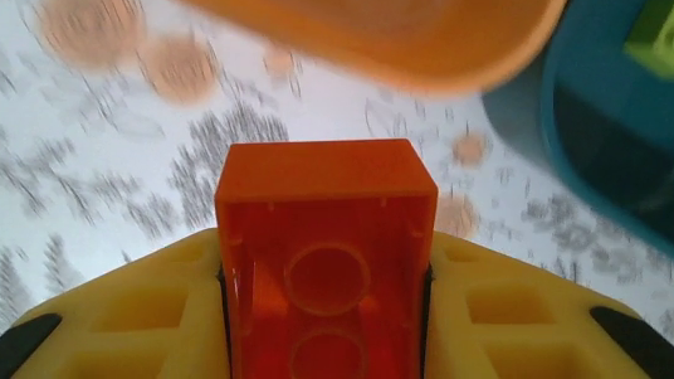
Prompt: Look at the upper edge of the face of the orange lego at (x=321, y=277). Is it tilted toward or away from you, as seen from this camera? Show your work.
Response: Normal (right, down, forward): [0.12, 0.39, -0.91]
Result: toward me

